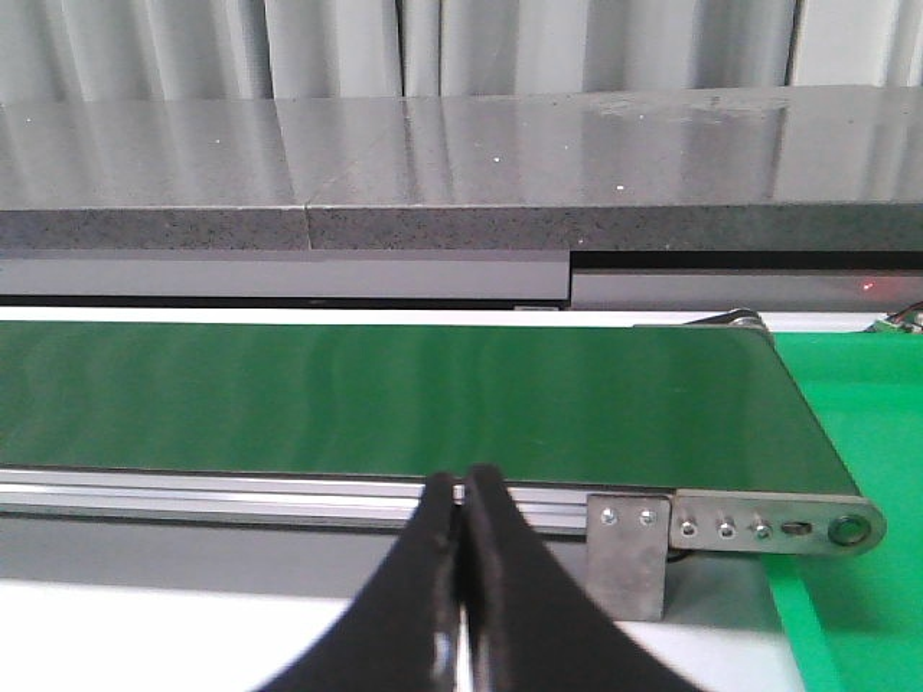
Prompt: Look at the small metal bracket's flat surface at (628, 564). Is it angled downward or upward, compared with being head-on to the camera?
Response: Down

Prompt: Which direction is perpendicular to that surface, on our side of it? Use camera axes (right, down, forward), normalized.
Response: [-0.10, 0.47, -0.88]

